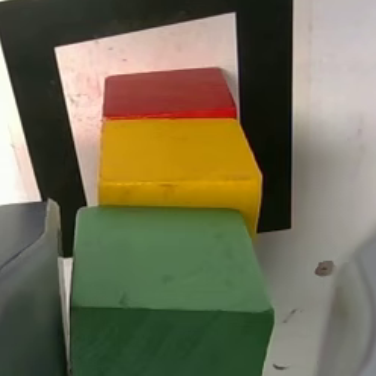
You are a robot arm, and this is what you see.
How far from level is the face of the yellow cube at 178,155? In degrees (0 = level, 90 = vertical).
88°.
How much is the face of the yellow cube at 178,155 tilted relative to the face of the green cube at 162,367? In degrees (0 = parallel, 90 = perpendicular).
82°.
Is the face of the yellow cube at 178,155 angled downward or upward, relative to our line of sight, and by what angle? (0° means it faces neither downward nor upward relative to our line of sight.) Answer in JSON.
{"direction": "up", "degrees": 63}
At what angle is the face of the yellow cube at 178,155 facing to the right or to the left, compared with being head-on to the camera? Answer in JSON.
{"direction": "none", "degrees": 0}
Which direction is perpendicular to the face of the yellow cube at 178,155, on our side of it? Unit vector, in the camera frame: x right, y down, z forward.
x=0.02, y=-0.86, z=-0.50
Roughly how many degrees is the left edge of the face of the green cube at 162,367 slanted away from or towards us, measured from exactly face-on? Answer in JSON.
{"direction": "towards", "degrees": 1}
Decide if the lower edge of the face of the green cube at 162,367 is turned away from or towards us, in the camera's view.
Away.
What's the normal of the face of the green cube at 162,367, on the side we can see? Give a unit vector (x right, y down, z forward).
x=0.06, y=0.38, z=-0.92
